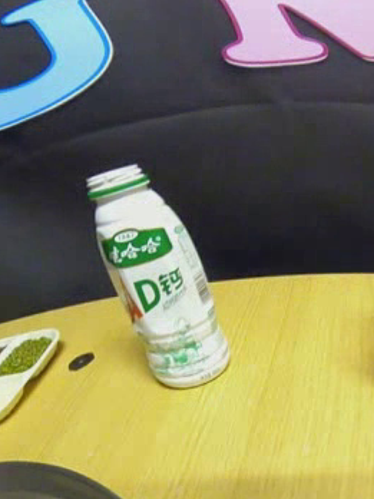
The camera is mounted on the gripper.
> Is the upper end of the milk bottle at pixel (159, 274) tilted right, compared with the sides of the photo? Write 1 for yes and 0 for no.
0
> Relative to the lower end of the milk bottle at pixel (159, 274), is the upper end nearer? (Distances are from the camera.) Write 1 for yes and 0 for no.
1
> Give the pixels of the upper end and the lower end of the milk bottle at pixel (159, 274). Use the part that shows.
(116, 168) and (199, 385)
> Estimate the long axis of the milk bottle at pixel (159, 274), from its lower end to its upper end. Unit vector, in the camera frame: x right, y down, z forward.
[-0.27, -0.95, -0.14]
